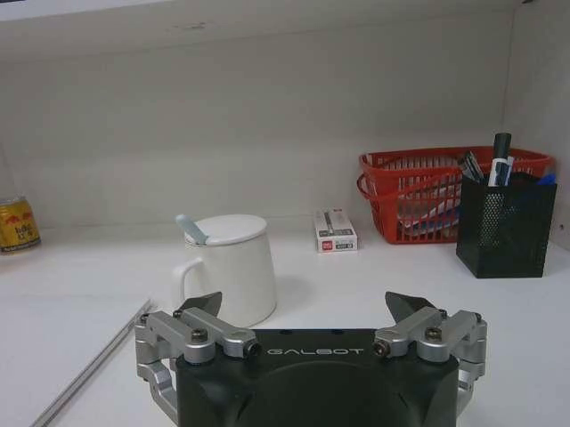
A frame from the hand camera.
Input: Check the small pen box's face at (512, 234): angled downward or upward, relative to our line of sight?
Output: Down
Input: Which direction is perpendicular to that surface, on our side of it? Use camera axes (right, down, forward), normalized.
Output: x=-0.11, y=0.28, z=-0.95
